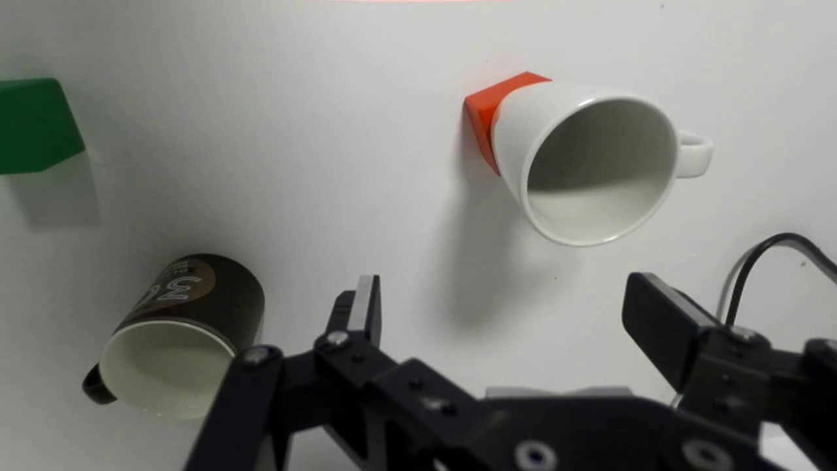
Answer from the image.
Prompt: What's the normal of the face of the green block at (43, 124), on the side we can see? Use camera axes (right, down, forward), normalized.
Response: x=1.00, y=-0.07, z=0.05

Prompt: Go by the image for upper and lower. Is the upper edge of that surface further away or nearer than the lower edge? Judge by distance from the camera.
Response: Further away.

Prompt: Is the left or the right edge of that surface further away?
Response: Right.

